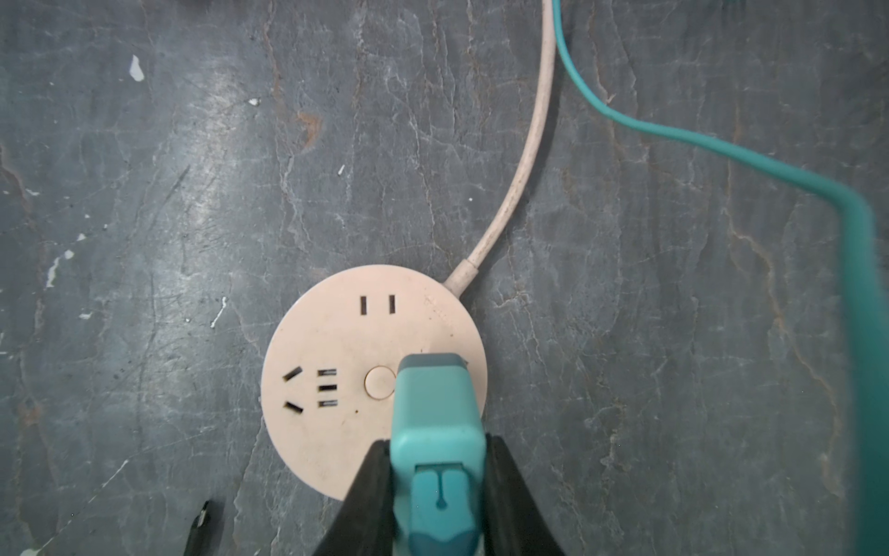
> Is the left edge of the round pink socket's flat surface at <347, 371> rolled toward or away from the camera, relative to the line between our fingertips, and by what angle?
8 degrees toward
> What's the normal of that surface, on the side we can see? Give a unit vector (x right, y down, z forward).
[0.18, 0.00, -0.98]
